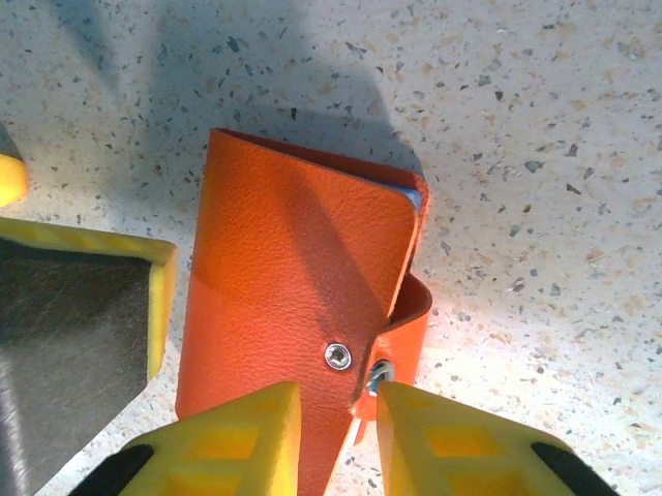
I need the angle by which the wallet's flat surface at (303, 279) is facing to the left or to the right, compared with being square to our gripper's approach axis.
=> to the left by 20°
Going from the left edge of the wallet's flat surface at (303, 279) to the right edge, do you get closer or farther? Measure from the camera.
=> closer
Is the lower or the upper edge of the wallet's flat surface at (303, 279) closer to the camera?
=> the upper edge
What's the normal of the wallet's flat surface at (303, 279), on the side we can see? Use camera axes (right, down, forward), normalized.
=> [-0.35, 0.18, -0.92]
